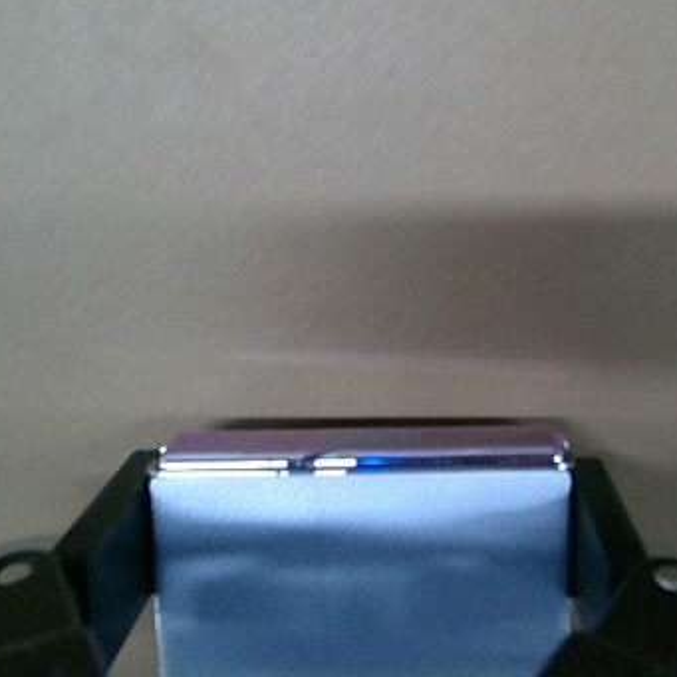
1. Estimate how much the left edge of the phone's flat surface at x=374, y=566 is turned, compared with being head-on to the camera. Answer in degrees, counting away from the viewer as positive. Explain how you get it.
Normal (right, down, forward): x=-0.09, y=0.25, z=-0.96
Result: 2
